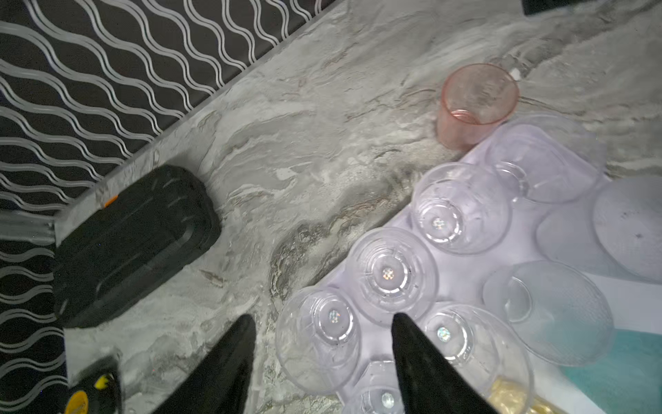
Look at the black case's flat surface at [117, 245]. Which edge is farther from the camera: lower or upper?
upper

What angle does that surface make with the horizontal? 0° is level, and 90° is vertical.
1°

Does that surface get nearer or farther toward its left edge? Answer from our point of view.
farther

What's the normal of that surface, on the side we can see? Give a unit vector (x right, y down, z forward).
[-0.21, -0.22, -0.95]

